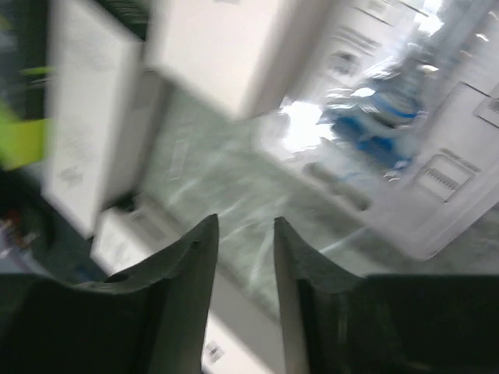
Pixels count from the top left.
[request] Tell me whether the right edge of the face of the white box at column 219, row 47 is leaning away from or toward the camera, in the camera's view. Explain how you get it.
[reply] Normal (right, down, forward): x=-0.51, y=0.36, z=-0.78
Result: toward
